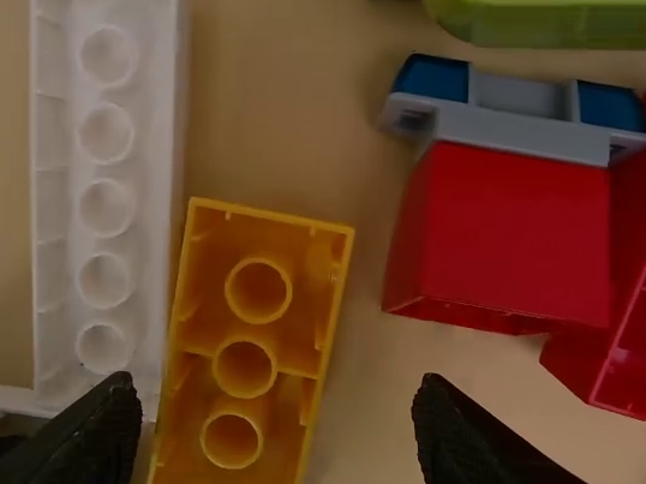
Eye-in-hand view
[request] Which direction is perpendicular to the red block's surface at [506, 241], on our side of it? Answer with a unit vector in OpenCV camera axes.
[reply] (0.03, -0.22, -0.97)
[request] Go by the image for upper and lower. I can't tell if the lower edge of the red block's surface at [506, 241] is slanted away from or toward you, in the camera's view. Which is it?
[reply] toward
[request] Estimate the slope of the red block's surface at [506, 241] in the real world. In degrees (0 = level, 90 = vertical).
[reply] 22°
